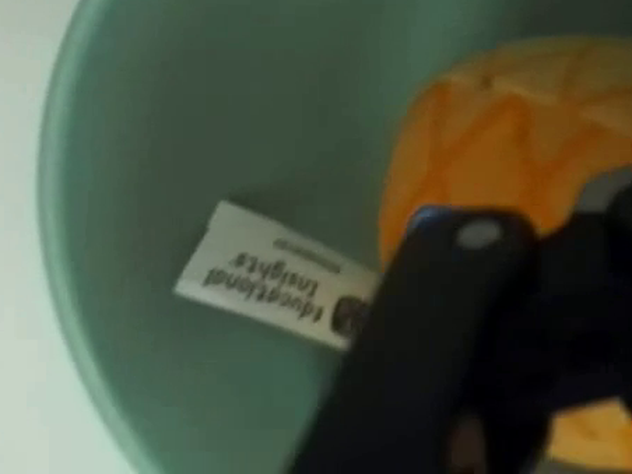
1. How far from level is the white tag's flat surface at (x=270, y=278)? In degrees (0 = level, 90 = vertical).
60 degrees
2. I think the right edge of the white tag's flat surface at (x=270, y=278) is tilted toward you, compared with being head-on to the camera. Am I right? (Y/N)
N
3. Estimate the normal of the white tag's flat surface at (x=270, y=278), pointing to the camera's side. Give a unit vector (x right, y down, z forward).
(0.41, -0.03, -0.91)
